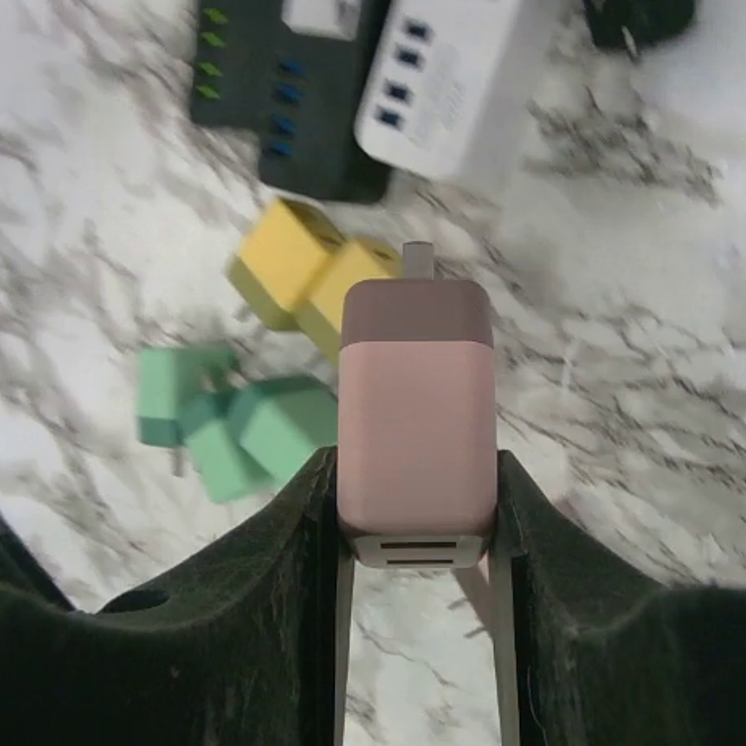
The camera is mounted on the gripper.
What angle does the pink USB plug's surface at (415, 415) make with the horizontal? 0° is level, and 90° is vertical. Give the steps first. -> Normal (right, down, forward): (-0.27, -0.02, -0.96)
Up: (-0.59, 0.07, -0.80)
Result: 22°
